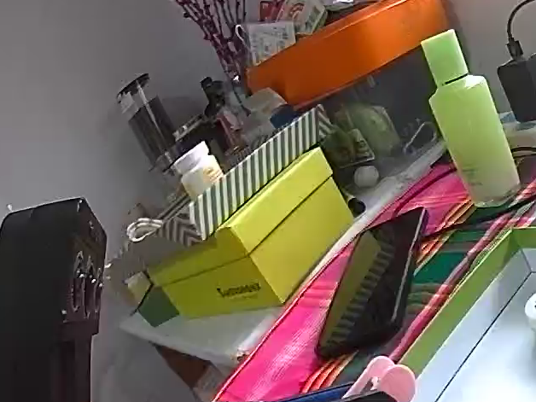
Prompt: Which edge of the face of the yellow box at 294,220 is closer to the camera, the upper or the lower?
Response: the lower edge

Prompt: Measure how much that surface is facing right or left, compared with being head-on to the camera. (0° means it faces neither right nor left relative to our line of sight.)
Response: right by 37°

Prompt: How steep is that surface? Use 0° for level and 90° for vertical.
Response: 87°

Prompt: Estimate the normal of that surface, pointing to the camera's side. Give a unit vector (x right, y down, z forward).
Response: x=0.55, y=-0.14, z=-0.82

